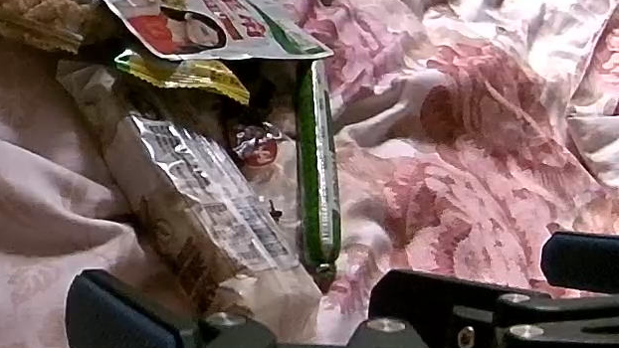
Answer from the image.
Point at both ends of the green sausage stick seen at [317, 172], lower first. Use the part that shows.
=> [321, 285] and [307, 60]
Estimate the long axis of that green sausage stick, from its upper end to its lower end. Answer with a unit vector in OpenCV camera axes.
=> x=0.05, y=0.74, z=-0.67
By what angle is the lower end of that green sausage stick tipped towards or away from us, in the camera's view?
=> Towards us by 43°.
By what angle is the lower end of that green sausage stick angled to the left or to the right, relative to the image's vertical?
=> To the right by 4°.
